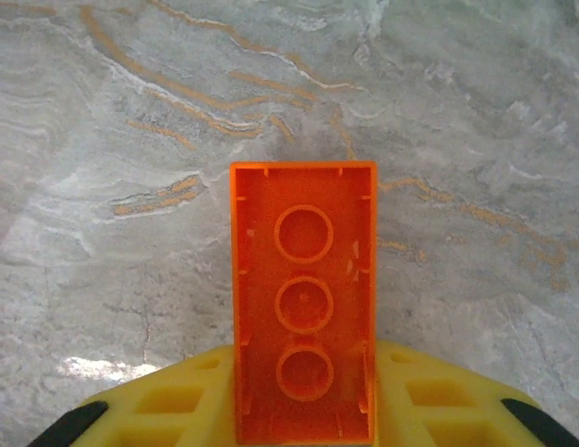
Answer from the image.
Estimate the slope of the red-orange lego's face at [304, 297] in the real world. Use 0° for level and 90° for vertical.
0 deg.
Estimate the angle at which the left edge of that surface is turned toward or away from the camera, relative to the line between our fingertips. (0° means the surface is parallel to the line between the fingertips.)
1 deg toward.
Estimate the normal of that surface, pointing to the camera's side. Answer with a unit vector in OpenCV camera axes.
x=-0.02, y=0.06, z=-1.00
